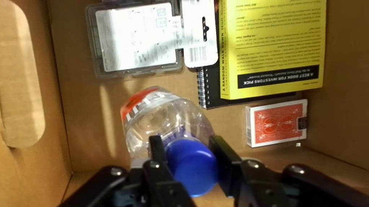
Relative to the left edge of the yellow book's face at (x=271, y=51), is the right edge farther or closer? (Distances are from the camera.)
Farther.

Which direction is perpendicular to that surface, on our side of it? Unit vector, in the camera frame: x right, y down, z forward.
x=0.24, y=0.12, z=-0.96

